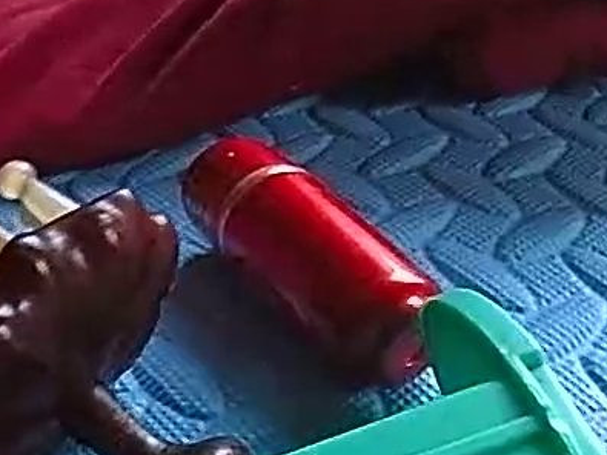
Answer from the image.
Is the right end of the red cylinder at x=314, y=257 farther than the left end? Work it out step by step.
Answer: Ends: right x=423, y=366; left x=199, y=153
Axis, left to right (right, down, forward): [0.56, 0.52, -0.65]
Result: No
